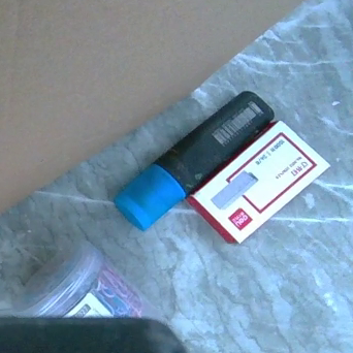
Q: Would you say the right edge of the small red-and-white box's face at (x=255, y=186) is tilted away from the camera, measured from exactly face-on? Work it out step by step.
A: Normal (right, down, forward): (0.37, -0.13, -0.92)
Result: yes
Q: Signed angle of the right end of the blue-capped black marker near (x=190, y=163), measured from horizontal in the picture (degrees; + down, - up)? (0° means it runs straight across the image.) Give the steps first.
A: Ends: right (x=264, y=101); left (x=125, y=217)
Result: -40
